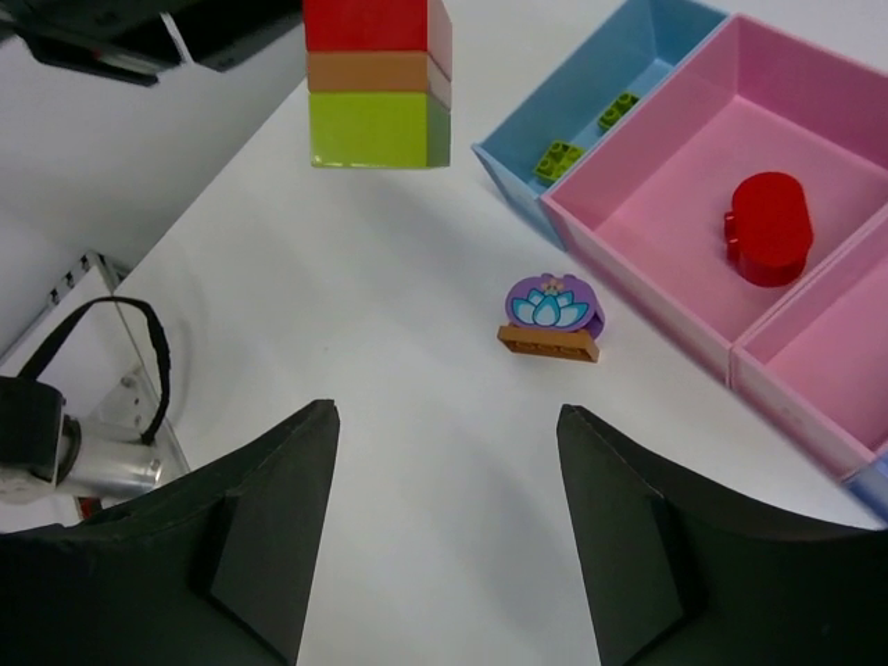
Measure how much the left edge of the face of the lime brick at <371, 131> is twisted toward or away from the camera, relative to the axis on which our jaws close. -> away from the camera by 7°
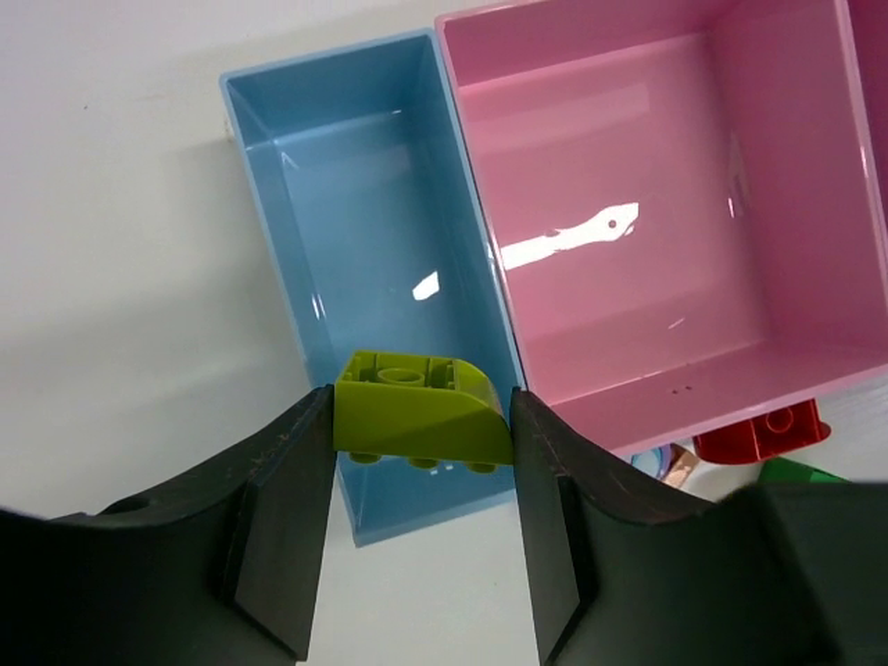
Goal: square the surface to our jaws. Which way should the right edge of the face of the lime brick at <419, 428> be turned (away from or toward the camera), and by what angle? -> turn it away from the camera by 3°
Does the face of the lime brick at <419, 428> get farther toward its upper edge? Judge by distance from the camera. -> no
